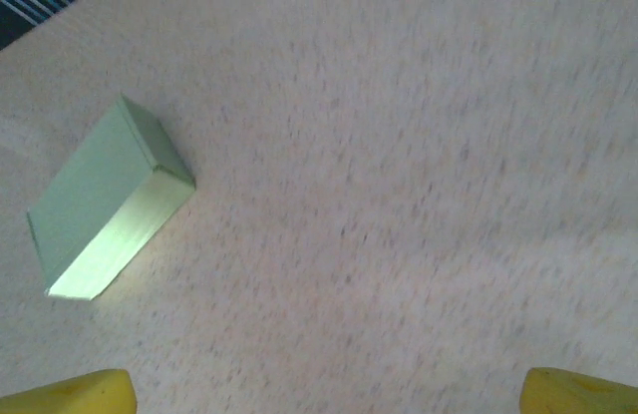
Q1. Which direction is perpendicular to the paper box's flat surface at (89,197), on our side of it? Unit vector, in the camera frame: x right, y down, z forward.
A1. (-0.46, -0.31, -0.84)

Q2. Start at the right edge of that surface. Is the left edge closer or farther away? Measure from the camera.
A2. Farther away.

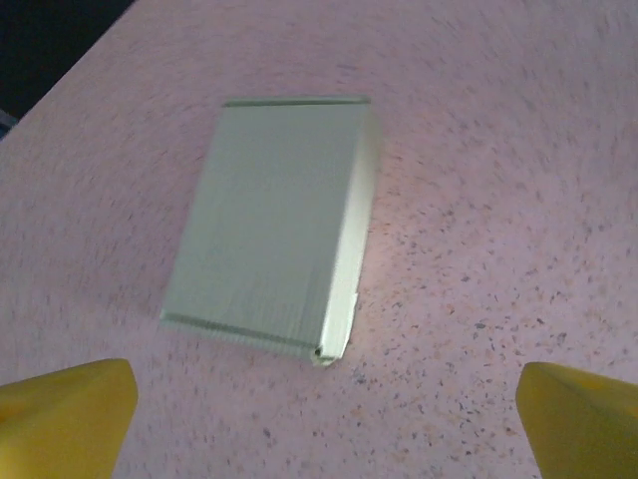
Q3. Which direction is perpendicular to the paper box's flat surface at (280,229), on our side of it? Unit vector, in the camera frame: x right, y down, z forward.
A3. (-0.31, -0.30, -0.90)

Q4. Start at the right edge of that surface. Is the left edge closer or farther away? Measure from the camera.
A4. Farther away.

